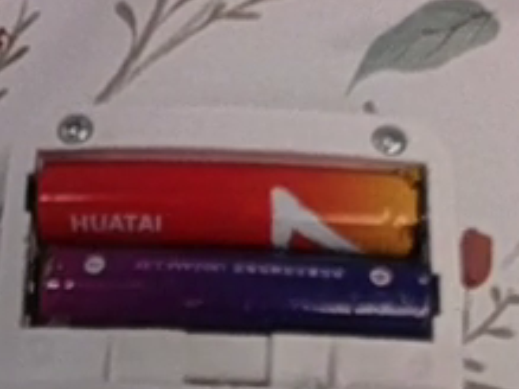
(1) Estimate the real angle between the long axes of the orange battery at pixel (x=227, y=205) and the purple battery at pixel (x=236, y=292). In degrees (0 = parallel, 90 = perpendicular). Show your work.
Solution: Ends: left (x=32, y=208); right (x=421, y=213)
Axis, right to left (right, down, forward): x=-1.00, y=-0.02, z=-0.08
Other ends: right (x=437, y=308); left (x=34, y=285)
Other axis, left to right: x=1.00, y=0.06, z=0.02
Result: 4 degrees
